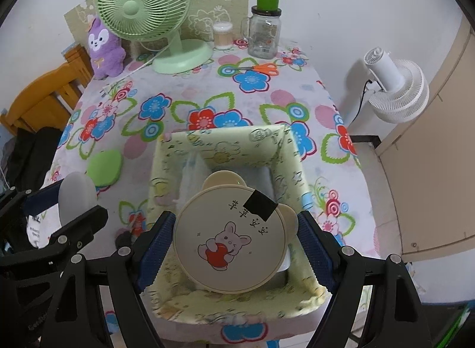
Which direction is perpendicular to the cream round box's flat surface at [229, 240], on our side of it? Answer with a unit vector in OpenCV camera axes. x=-0.01, y=-0.15, z=-0.99
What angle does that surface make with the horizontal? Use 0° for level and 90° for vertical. 15 degrees
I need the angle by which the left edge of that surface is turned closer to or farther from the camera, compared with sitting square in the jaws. 1 degree farther
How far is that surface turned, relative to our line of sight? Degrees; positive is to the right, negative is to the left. -3
